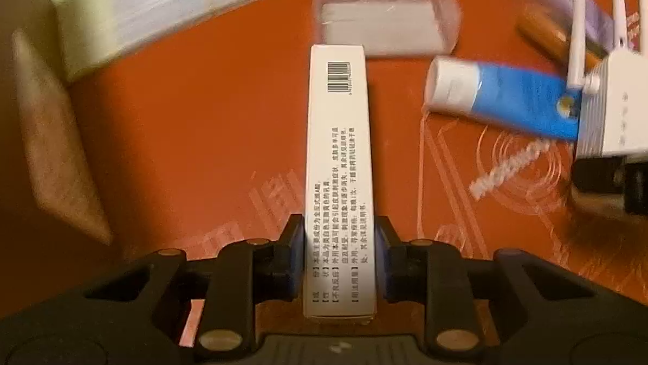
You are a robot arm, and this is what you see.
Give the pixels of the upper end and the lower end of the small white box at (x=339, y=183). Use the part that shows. (x=338, y=45) and (x=340, y=320)
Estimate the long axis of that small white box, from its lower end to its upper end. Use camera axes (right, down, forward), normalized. (0.01, -0.91, 0.41)
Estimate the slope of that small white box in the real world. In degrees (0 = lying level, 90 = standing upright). 2°
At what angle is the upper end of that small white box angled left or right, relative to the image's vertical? 0°
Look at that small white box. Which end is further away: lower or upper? The upper end
